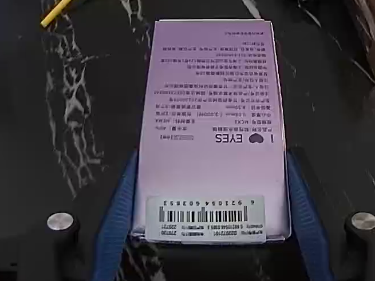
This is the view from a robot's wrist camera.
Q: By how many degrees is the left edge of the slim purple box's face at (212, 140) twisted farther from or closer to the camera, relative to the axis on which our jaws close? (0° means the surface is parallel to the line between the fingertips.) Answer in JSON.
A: {"direction": "farther", "degrees": 1}
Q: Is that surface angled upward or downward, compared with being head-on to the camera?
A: up
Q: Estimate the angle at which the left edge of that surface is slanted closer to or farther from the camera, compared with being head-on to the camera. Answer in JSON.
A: {"direction": "none", "degrees": 0}
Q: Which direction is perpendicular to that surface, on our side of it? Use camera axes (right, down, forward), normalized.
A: (-0.06, -0.37, -0.93)
